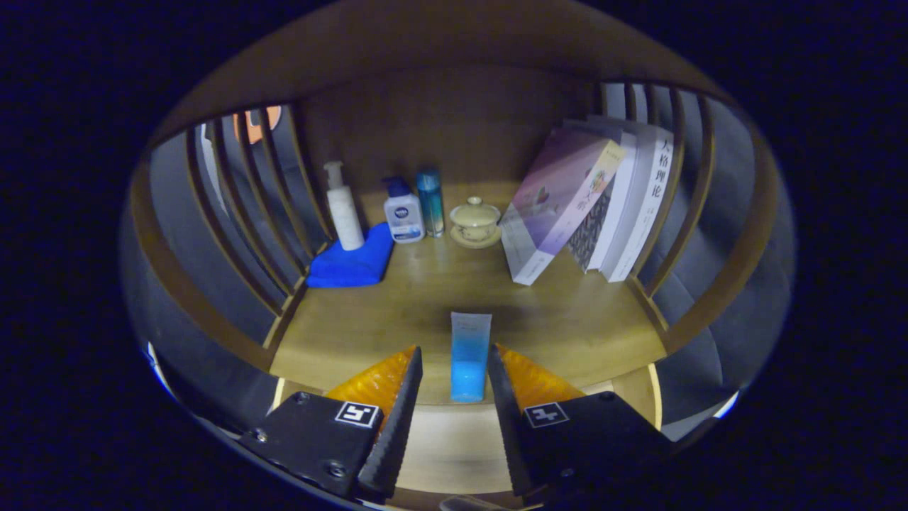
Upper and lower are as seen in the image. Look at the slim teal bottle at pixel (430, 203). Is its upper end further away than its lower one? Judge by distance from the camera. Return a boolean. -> false
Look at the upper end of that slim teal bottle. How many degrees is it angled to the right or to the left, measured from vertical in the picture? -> left by 9 deg
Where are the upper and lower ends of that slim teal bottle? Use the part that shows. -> (425, 169) and (436, 237)
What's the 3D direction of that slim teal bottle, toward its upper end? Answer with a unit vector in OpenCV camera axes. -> [-0.07, -0.71, -0.70]
